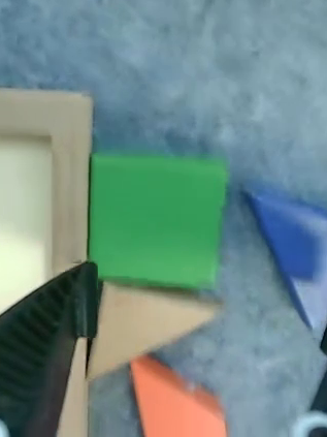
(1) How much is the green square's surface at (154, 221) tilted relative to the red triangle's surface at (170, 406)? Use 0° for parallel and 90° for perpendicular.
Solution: 3 deg
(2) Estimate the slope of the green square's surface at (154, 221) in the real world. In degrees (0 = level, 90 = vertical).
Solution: 2 deg
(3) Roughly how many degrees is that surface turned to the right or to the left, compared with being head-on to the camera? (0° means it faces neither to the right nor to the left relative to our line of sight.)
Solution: 1 deg left
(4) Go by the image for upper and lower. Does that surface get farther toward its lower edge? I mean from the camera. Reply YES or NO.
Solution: YES
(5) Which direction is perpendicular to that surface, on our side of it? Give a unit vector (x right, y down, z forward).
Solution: (0.00, 0.33, -0.94)
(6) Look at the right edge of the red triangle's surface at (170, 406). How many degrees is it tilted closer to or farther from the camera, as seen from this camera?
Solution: 1 deg farther
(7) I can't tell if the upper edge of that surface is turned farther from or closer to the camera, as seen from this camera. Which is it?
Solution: closer
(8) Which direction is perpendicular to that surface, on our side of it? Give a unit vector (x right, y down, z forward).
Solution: (0.01, 0.27, -0.96)
